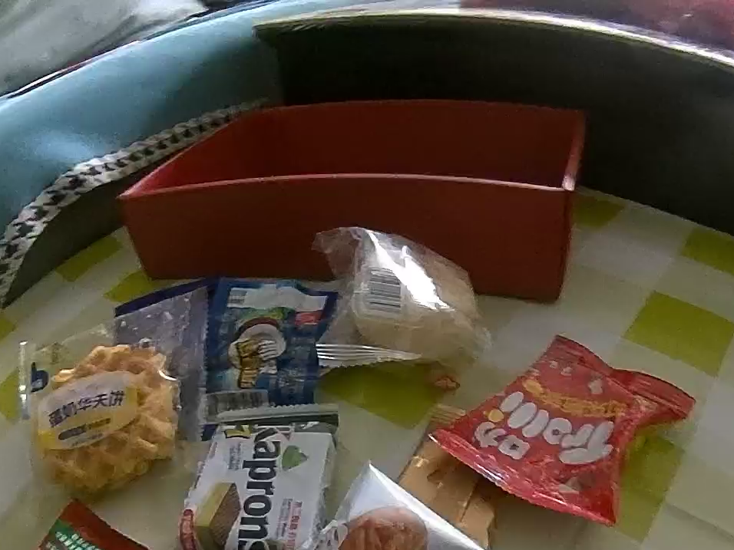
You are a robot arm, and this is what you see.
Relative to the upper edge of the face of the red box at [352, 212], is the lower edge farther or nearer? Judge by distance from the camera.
farther
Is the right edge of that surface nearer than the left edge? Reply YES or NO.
YES
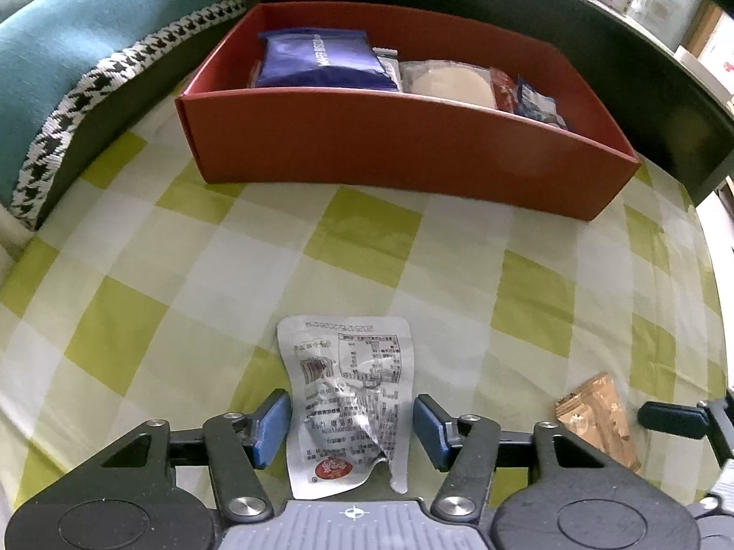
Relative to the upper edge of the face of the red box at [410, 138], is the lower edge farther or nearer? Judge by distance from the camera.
farther
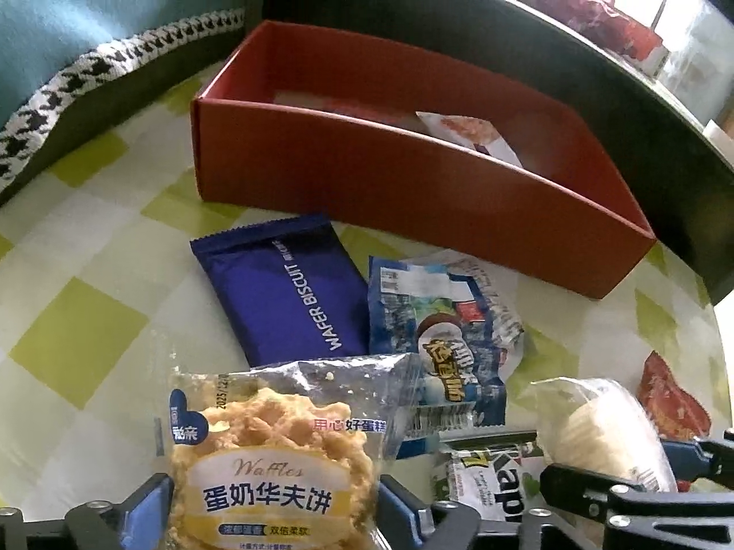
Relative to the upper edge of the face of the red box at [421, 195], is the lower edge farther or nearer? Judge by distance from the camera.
farther
